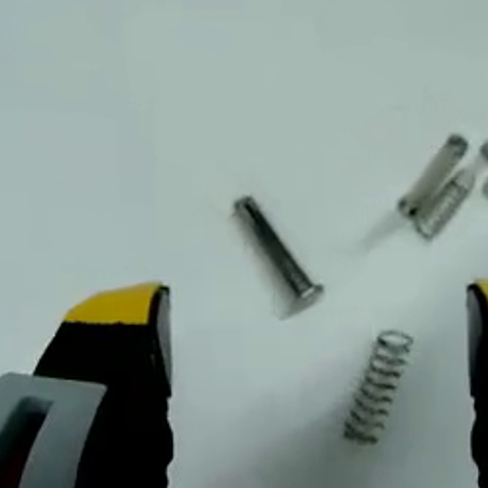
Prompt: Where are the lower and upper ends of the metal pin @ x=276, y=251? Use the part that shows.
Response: x=313, y=302 and x=240, y=198

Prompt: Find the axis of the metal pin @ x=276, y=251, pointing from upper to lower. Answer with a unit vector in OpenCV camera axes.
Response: x=0.49, y=0.79, z=-0.37

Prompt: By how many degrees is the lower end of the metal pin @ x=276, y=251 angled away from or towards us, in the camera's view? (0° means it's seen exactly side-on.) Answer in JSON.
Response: {"direction": "towards", "degrees": 19}

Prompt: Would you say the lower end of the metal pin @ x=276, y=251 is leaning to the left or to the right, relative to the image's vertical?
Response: right

